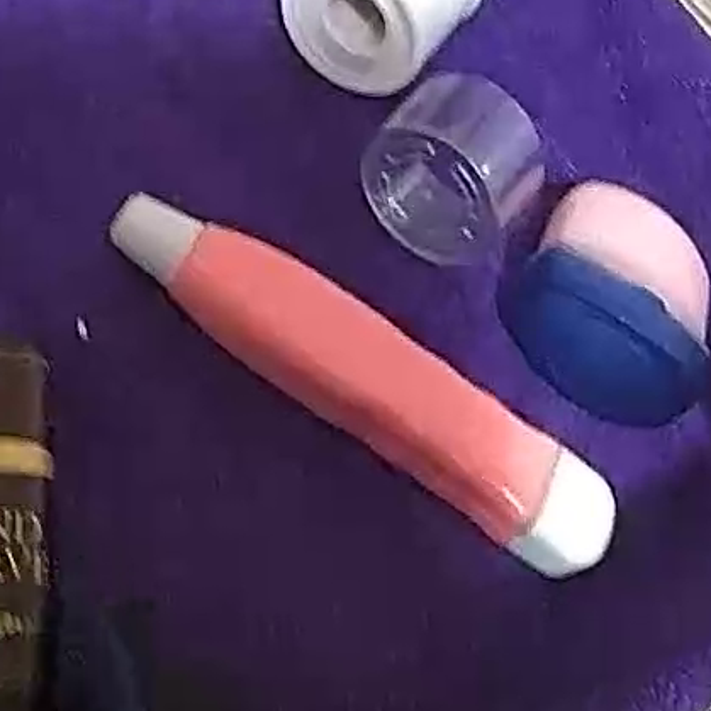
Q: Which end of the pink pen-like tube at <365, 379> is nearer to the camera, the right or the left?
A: Left
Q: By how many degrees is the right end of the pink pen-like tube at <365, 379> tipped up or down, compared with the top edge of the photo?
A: 35 deg down
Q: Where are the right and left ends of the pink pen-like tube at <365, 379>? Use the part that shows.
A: <603, 555> and <118, 211>
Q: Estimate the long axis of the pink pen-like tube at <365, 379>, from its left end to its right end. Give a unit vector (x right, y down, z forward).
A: [0.82, 0.56, 0.12]
